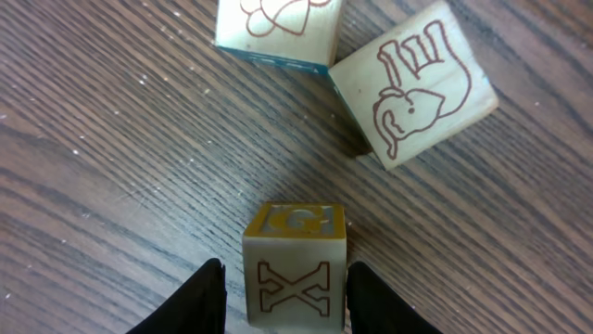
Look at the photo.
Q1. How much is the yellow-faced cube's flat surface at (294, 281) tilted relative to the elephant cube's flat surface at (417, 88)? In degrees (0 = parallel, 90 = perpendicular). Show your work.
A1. Normal (right, down, forward): (-0.09, 0.16, -0.98)
Other normal: (-0.12, 0.20, -0.97)
Result: 3°

